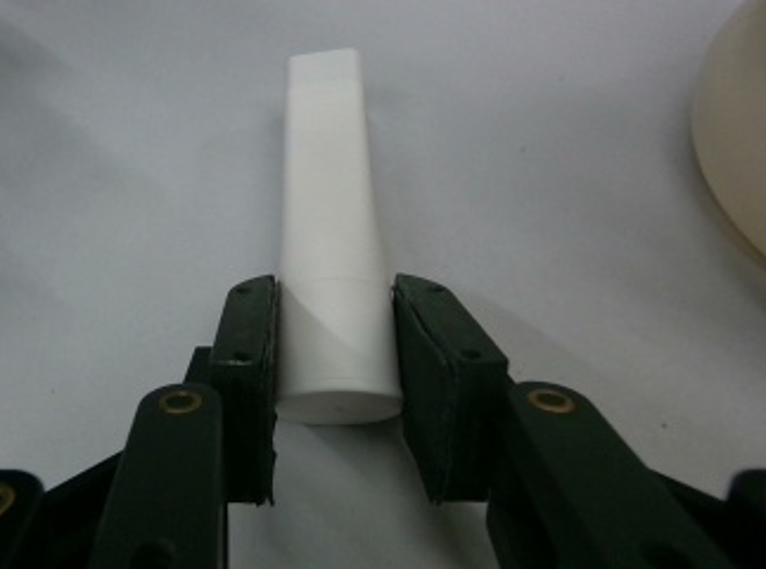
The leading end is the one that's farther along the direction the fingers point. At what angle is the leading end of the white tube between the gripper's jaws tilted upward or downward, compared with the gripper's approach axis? upward by 42°
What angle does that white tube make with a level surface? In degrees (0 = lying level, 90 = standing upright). 3°
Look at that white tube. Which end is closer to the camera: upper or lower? the lower end
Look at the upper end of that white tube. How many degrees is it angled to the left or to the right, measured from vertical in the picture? to the left by 3°
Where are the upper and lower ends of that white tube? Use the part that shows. (320, 53) and (340, 423)
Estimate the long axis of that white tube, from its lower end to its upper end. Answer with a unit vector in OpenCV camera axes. [-0.09, -0.87, 0.49]
